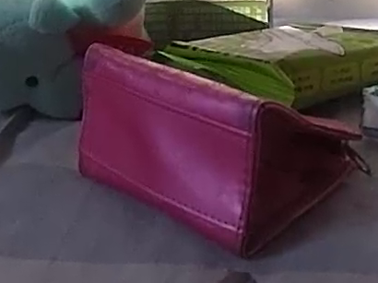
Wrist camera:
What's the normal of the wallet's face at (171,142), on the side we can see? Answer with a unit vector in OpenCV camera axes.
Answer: (-0.74, 0.06, -0.67)
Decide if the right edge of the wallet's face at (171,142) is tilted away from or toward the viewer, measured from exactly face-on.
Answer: Toward the viewer
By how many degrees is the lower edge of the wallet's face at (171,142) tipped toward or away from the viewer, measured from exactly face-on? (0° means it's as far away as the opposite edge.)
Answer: 6° away from the viewer
